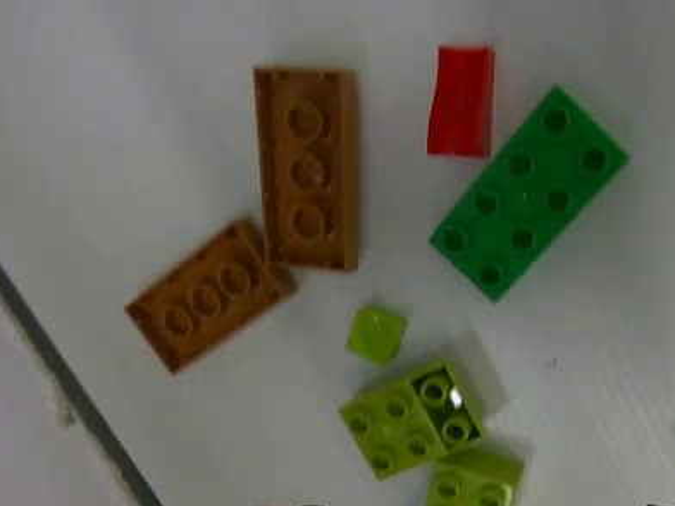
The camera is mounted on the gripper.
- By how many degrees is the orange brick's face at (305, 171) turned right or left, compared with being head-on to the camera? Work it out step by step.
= Normal (right, down, forward): [-0.40, 0.17, -0.90]
Result: 26 degrees left
